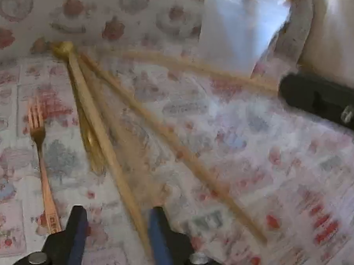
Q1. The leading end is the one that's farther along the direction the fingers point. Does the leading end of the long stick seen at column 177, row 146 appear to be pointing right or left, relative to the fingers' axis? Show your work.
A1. Ends: upper column 81, row 54; lower column 265, row 244
Axis, lower to upper (right, down, forward): [-0.65, -0.64, 0.41]
Fingers: [-0.26, -0.19, 0.95]
Result: left

